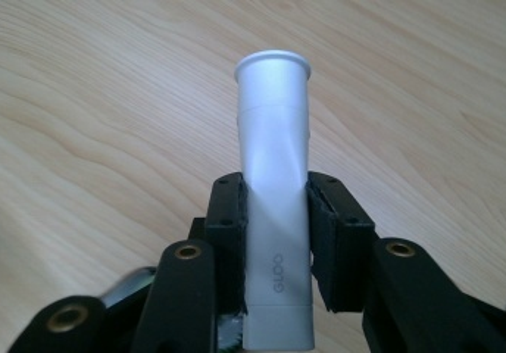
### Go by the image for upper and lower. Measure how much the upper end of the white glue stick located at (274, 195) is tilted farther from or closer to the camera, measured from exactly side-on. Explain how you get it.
Ends: upper (269, 50); lower (280, 349)
Axis, lower to upper (right, down, forward): (-0.02, -0.99, 0.16)
Result: farther by 7°

